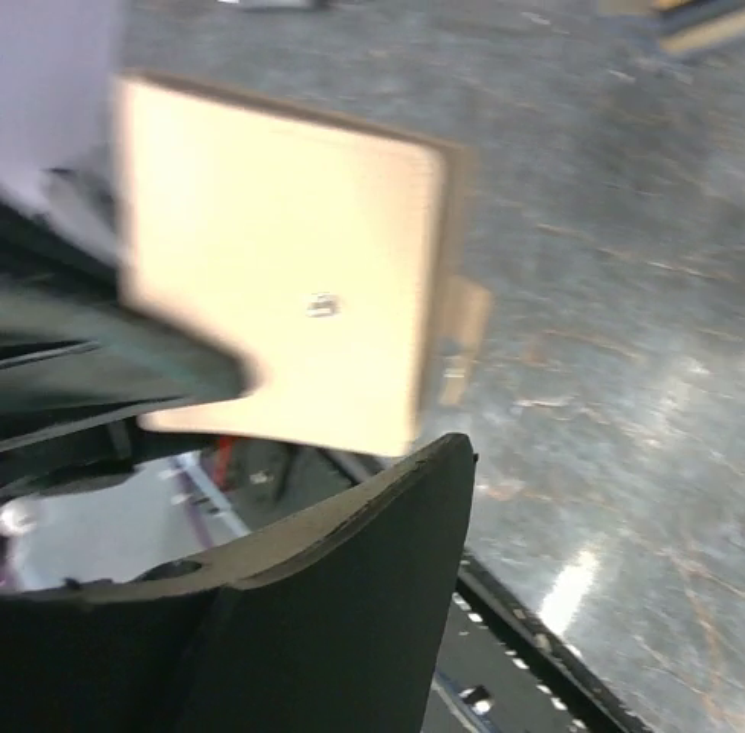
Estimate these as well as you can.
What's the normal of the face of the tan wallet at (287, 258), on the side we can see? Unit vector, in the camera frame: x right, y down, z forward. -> (-0.20, 0.57, -0.80)
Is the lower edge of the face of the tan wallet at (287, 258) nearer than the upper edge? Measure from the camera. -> No
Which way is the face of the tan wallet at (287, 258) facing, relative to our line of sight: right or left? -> Left
